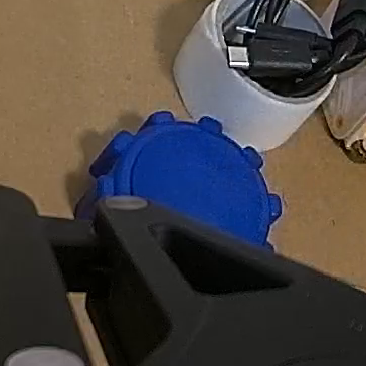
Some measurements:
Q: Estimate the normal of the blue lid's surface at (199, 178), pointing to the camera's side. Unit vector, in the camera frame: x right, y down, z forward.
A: x=0.34, y=-0.48, z=-0.80
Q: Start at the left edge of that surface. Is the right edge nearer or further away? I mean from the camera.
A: further away
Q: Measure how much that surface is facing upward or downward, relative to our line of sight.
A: up by 32°
